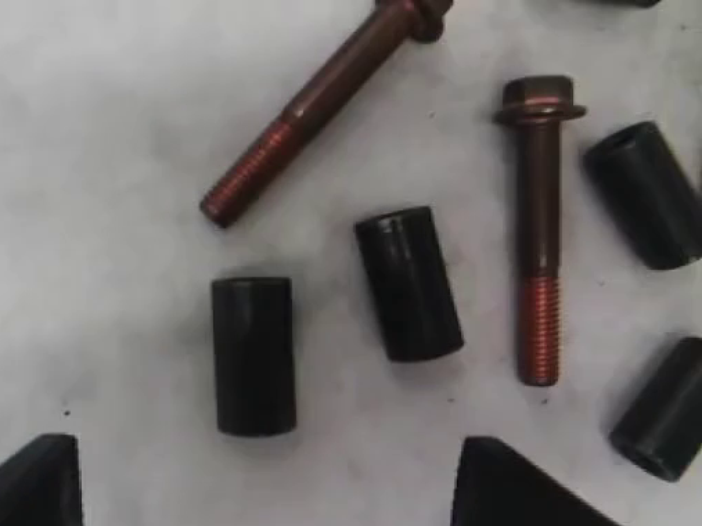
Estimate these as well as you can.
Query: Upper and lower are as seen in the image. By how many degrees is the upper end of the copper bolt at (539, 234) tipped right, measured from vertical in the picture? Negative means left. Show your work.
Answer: Ends: upper (537, 76); lower (541, 385)
Result: -1
